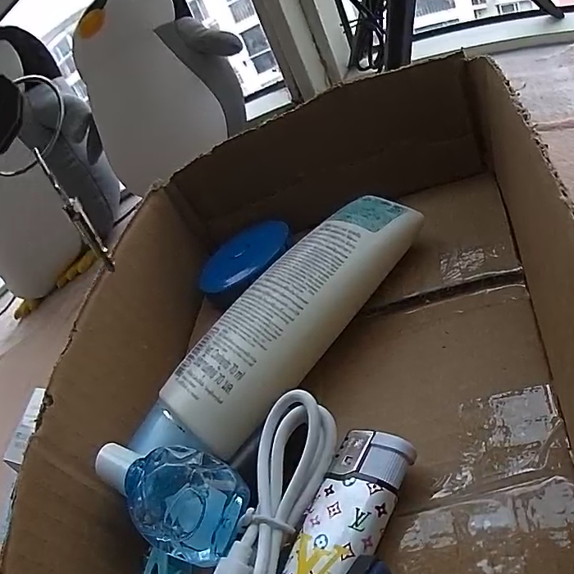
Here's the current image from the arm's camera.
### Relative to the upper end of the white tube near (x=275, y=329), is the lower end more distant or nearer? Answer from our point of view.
Nearer.

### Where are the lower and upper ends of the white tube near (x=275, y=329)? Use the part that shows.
(x=157, y=474) and (x=411, y=201)

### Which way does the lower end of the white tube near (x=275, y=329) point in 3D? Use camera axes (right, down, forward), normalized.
[-0.69, 0.66, -0.30]

